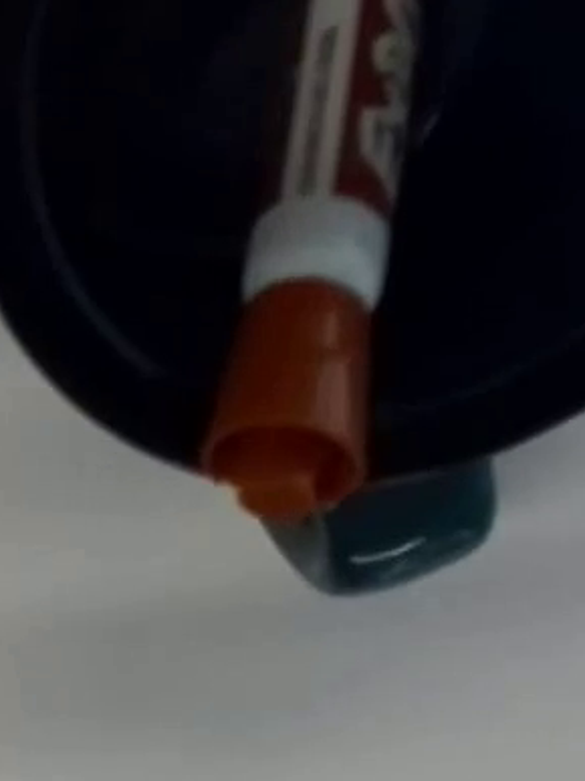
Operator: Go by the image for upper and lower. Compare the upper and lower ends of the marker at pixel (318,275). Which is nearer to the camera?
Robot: lower
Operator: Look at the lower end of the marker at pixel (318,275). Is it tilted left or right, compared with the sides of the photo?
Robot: left
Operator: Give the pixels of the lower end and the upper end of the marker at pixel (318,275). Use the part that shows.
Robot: (271,521) and (369,0)
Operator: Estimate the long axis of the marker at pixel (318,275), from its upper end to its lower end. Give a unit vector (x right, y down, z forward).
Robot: [-0.12, 0.81, -0.57]
